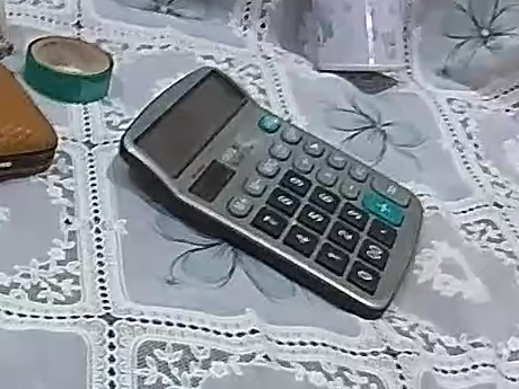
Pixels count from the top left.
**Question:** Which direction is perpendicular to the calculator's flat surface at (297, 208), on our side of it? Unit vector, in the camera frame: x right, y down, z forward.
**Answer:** x=0.36, y=-0.76, z=-0.55

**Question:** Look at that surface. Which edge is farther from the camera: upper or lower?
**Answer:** upper

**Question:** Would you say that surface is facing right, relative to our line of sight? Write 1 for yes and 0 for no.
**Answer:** 1

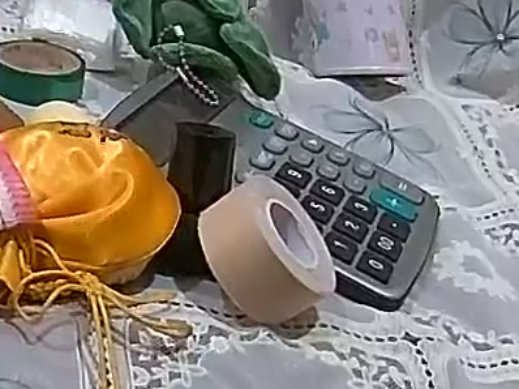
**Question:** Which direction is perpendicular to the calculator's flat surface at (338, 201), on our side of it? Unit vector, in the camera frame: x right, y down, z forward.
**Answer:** x=0.33, y=-0.82, z=-0.46

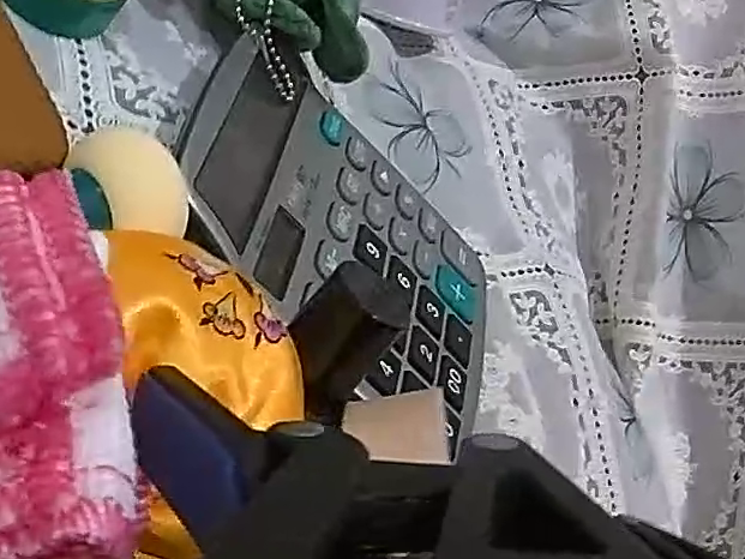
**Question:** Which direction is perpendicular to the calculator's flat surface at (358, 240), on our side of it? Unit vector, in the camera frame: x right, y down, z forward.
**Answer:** x=0.74, y=-0.44, z=-0.51

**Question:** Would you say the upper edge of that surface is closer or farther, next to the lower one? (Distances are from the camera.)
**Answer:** farther

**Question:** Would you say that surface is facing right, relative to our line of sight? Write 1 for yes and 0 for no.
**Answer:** 1

